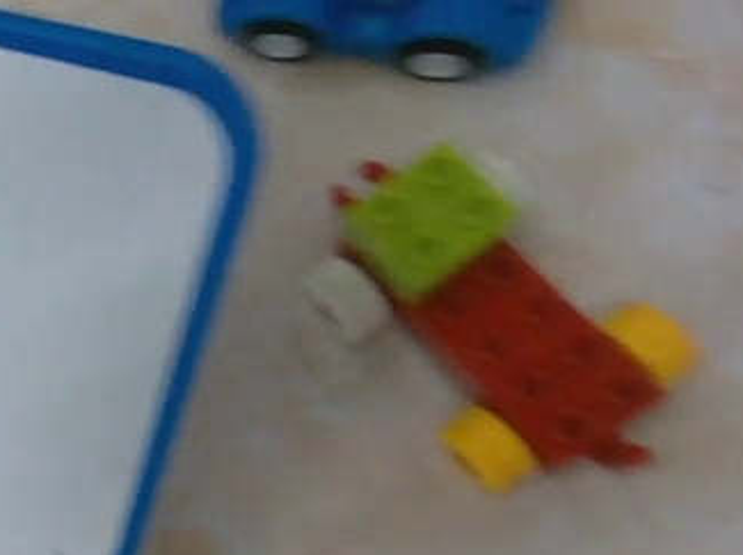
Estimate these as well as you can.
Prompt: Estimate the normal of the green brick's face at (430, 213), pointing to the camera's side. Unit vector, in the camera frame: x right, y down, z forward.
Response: [0.05, -0.29, -0.96]

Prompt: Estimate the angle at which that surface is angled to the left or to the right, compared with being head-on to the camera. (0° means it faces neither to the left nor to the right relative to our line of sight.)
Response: To the right by 5°.

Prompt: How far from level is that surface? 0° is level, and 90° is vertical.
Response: 3°.

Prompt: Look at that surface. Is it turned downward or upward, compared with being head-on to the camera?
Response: Upward.

